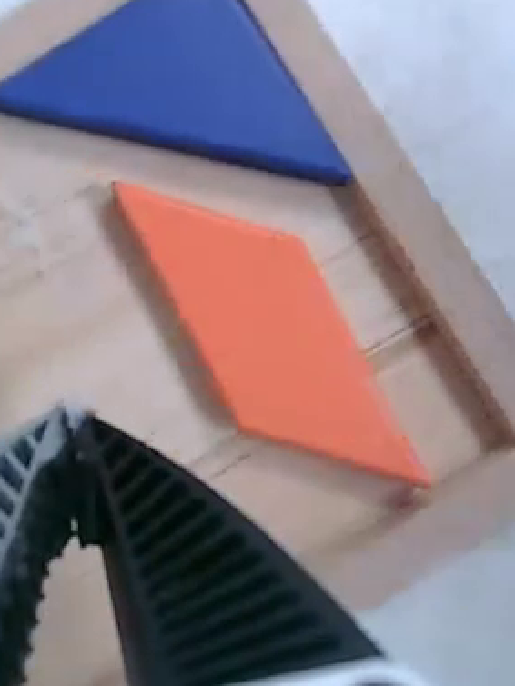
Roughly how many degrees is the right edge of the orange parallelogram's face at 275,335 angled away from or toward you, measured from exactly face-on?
away by 8 deg
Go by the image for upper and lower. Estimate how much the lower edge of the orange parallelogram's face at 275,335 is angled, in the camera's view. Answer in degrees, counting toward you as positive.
-2
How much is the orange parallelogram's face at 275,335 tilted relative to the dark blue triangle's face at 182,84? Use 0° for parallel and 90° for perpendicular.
4 deg
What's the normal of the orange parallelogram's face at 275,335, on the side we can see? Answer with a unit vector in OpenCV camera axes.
x=0.11, y=0.04, z=-0.99
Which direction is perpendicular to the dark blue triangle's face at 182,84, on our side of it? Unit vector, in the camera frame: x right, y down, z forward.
x=0.12, y=-0.03, z=-0.99
